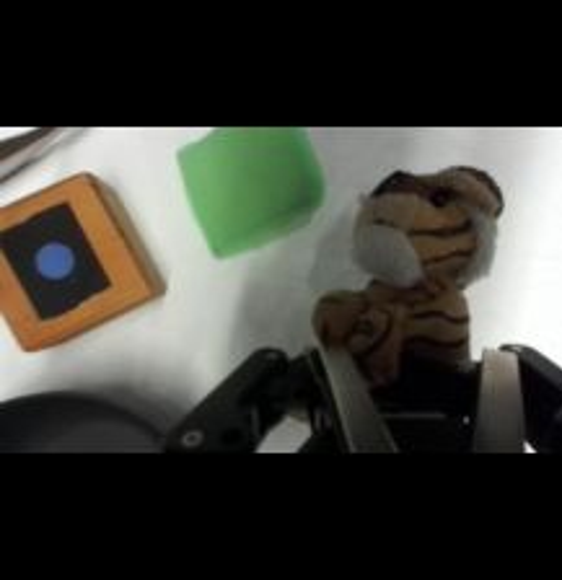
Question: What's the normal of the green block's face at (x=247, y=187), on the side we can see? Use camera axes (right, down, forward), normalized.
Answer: [-0.38, 0.22, -0.90]

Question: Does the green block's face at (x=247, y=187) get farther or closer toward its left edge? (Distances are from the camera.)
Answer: Farther

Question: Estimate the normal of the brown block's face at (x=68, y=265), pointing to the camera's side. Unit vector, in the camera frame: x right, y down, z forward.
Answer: [0.08, 0.00, -1.00]

